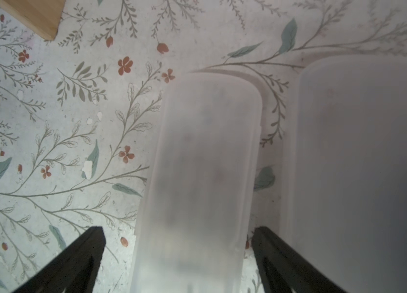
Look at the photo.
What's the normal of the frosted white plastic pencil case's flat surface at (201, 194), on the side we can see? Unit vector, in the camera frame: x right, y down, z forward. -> (-0.04, -0.10, -0.99)
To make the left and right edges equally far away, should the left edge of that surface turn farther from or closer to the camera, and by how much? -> Turn it closer to the camera by 3°
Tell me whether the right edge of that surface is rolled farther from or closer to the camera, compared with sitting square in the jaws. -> Closer
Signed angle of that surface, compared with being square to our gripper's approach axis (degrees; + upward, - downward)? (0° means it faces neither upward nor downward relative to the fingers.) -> 33
